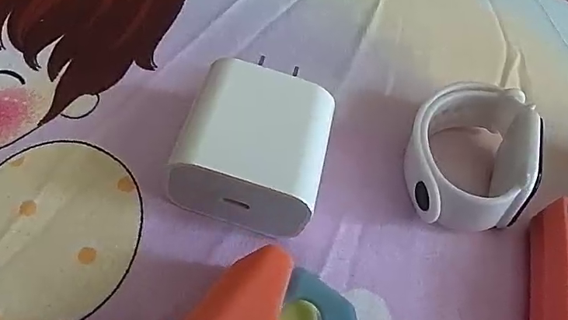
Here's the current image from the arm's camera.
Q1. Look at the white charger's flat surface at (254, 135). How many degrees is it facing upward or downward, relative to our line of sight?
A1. 33° up

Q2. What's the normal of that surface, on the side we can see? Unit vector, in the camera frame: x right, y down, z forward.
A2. x=0.21, y=-0.50, z=-0.84

